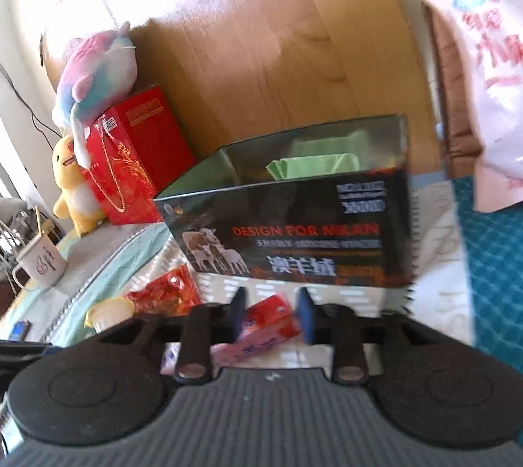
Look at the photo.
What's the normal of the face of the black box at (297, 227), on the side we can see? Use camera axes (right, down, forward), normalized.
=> [-0.44, 0.60, -0.67]
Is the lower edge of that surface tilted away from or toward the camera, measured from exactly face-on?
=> away
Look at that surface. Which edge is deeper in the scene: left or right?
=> left
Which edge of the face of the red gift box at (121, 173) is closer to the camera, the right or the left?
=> right
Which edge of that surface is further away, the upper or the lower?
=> lower
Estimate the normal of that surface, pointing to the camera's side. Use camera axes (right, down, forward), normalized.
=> [-0.37, 0.63, -0.68]
